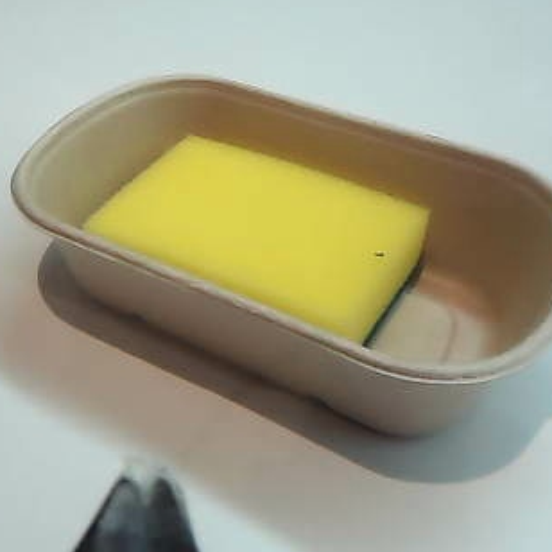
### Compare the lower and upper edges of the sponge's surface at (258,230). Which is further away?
upper

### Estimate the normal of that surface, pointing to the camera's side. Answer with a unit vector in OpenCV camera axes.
(0.05, -0.74, -0.67)

